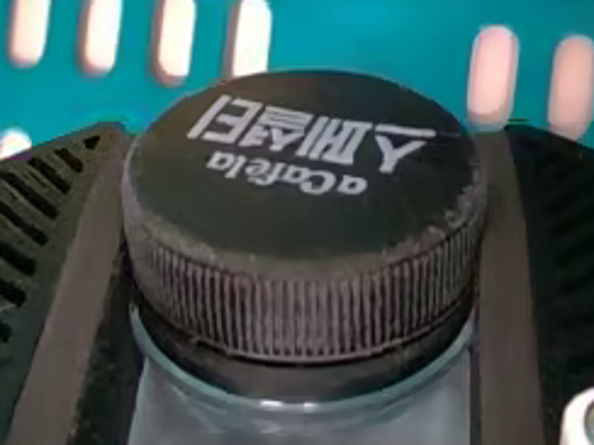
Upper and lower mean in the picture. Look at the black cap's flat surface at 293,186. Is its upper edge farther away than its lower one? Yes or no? yes
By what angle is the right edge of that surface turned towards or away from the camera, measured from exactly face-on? 5 degrees towards the camera
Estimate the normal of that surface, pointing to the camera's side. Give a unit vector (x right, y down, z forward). x=-0.05, y=-0.76, z=-0.65
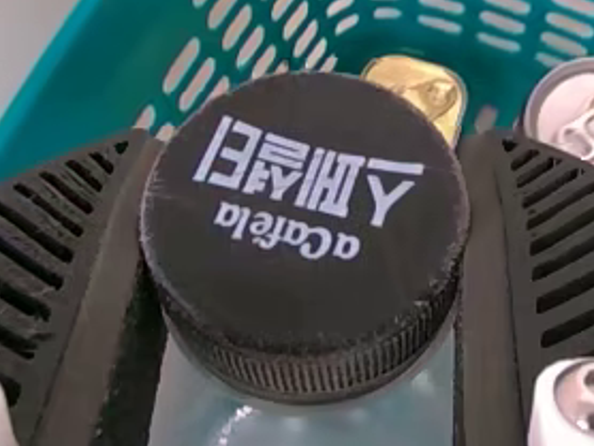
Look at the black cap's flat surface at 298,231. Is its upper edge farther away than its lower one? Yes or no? yes
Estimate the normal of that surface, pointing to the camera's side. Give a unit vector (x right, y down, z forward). x=-0.09, y=-0.47, z=-0.88
